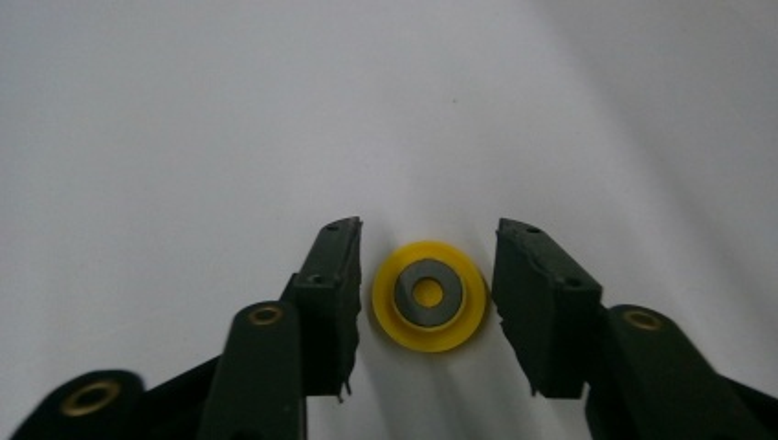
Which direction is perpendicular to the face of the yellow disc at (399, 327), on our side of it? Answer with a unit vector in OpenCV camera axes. [-0.05, -0.38, -0.92]
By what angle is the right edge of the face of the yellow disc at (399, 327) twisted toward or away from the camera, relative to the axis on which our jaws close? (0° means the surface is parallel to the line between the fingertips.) 3° toward
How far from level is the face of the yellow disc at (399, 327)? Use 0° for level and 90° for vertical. 0°
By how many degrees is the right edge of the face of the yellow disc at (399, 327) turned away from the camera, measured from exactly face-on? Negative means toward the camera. -1
